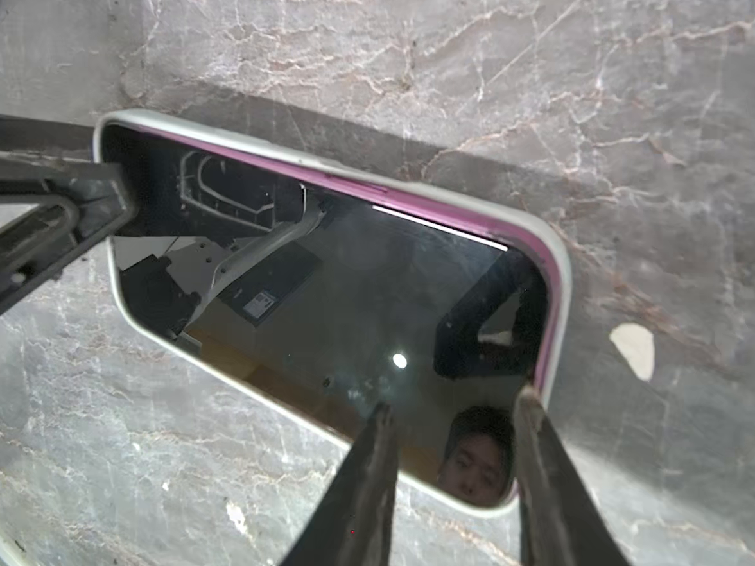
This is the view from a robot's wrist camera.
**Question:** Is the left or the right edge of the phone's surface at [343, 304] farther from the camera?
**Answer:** left

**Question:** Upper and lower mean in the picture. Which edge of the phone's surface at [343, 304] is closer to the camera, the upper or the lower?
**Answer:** upper

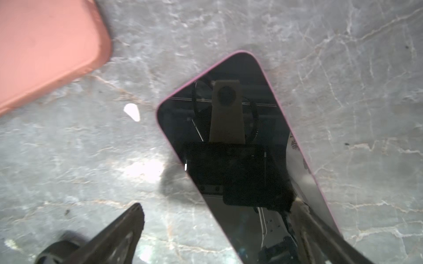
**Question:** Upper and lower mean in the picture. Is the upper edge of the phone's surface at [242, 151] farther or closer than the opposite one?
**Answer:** closer

